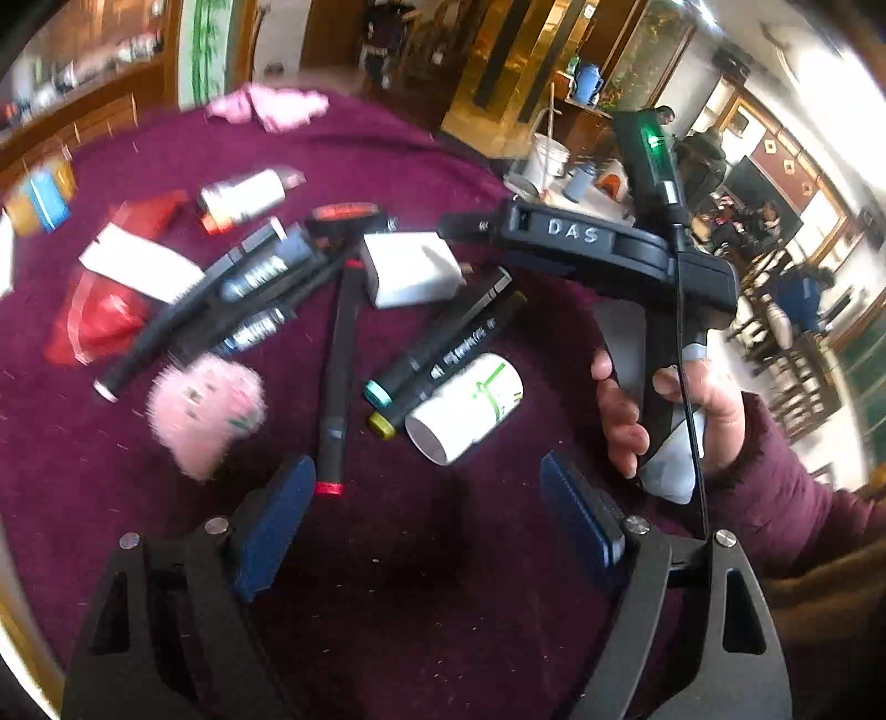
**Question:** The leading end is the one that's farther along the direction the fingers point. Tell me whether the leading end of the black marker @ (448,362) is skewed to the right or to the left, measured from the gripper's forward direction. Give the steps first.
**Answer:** Ends: right (523,293); left (374,431)
Axis, left to right (right, down, forward): (0.61, -0.55, 0.57)
Fingers: (-0.06, -0.25, 0.97)
Result: right

